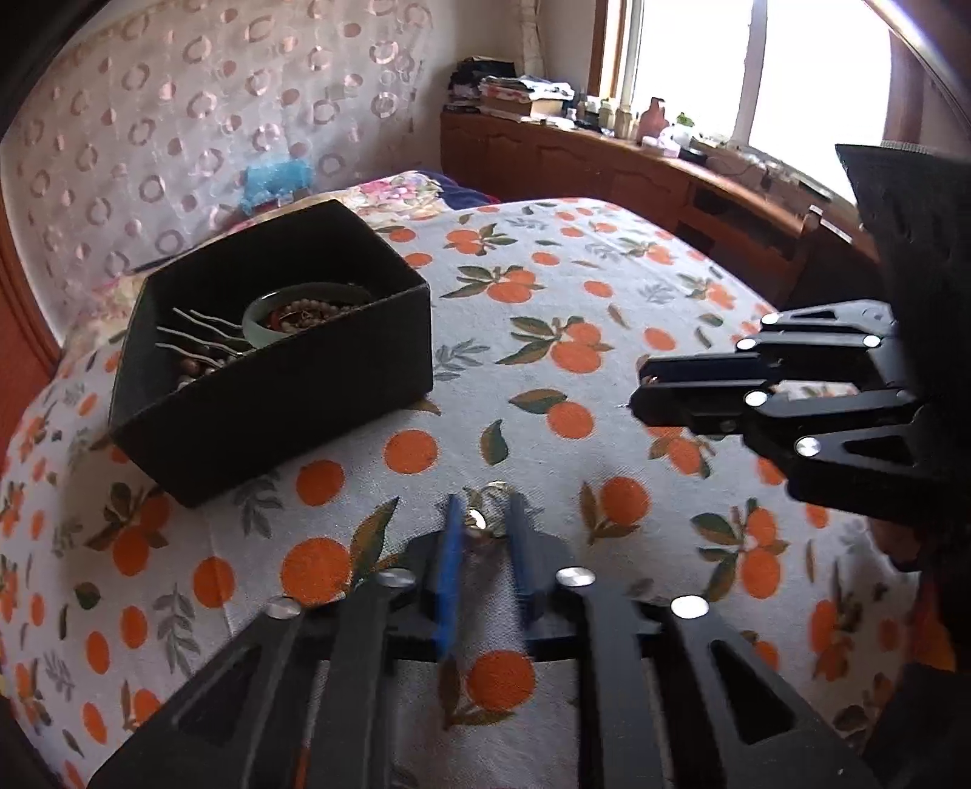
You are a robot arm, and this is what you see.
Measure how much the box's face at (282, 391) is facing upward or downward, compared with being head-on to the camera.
41° down
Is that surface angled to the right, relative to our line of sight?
Yes
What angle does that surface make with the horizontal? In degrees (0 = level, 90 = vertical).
90°
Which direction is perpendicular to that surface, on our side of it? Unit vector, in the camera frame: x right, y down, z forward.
(0.56, 0.65, -0.51)
